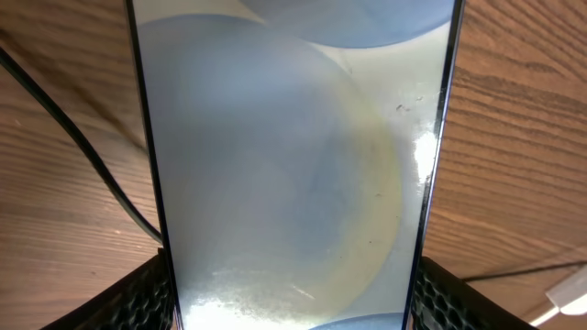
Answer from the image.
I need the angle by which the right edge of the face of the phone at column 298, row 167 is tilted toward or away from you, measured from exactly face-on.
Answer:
1° away
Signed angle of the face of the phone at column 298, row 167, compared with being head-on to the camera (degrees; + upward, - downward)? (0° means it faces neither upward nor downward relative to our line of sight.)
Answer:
-18
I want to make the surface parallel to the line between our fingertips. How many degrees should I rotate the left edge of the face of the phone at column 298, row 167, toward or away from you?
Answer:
0°
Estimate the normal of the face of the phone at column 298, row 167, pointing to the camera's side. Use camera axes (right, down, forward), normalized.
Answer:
[0.00, 0.30, -0.95]
